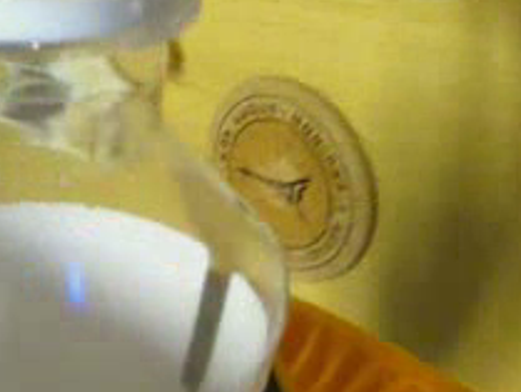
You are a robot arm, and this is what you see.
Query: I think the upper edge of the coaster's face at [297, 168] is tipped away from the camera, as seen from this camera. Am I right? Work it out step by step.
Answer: Normal (right, down, forward): (-0.74, 0.27, -0.61)
Result: No
